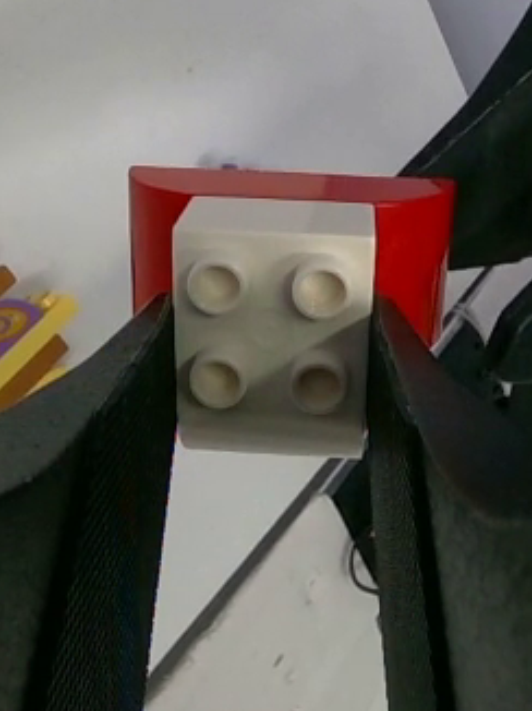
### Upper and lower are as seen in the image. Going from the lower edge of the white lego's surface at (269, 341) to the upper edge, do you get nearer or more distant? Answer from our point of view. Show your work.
Normal (right, down, forward): x=-0.08, y=0.45, z=-0.89
Result: nearer

